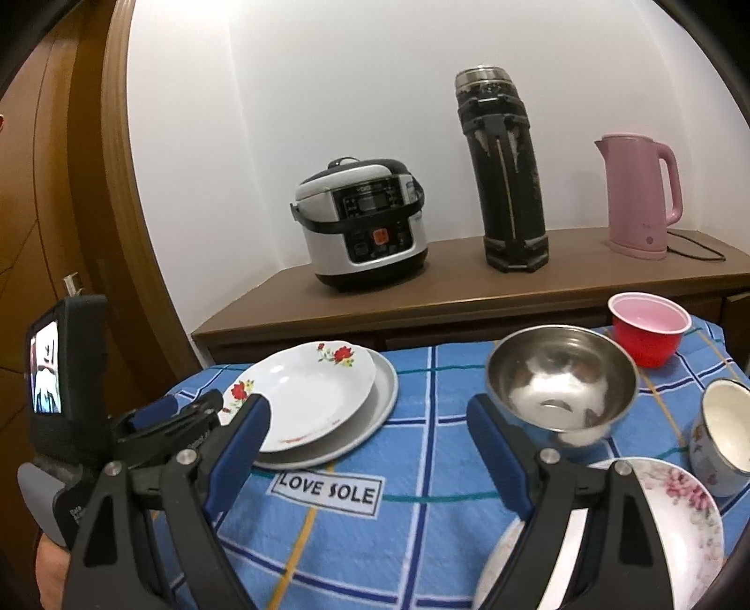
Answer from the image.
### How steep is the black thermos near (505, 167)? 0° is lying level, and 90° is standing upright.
89 degrees

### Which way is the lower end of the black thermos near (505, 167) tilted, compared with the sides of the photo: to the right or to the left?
to the right

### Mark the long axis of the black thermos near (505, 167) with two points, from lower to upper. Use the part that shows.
(516, 273) and (478, 66)

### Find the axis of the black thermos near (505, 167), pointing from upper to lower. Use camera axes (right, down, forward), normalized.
x=0.21, y=0.91, z=0.36

